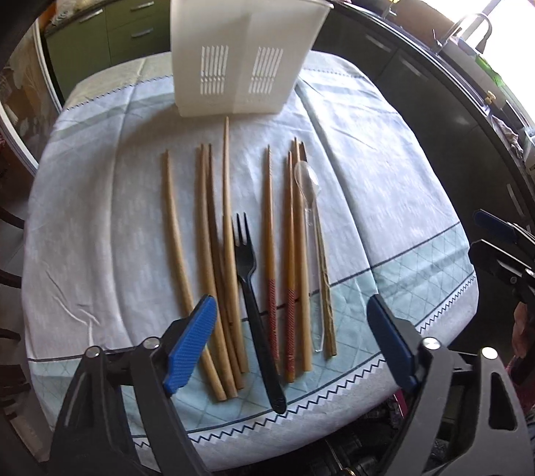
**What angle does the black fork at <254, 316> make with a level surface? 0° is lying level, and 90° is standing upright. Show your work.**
Ends: upper <236, 214>; lower <279, 414>
Axis, lower to upper (right, down, forward): x=-0.19, y=-0.90, z=0.40
Up: x=0.18, y=-0.33, z=-0.93
Result: 6 deg

